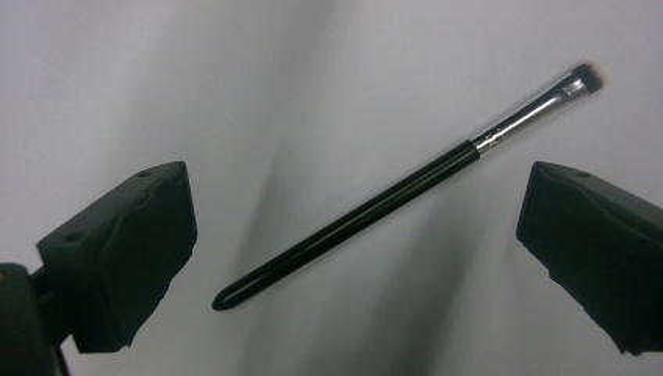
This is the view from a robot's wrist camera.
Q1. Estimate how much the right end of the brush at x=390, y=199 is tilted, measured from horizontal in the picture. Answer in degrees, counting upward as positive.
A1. 32

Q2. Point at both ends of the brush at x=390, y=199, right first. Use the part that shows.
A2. x=596, y=73 and x=213, y=307

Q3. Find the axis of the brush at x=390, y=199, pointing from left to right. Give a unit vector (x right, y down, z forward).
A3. (0.85, -0.53, -0.05)

